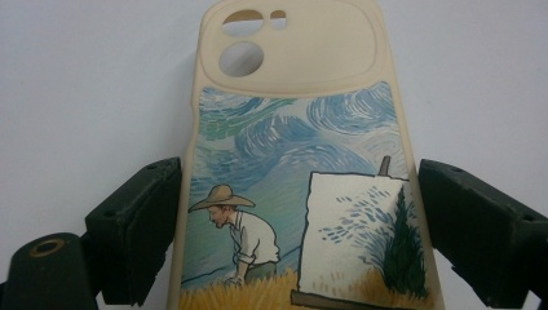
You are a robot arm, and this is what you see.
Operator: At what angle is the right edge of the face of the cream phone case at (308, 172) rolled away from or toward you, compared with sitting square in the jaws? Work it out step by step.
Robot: Normal (right, down, forward): (-0.03, -0.38, -0.92)
Line between the fingertips: (1.00, 0.01, 0.00)
Result: Toward me by 2 degrees
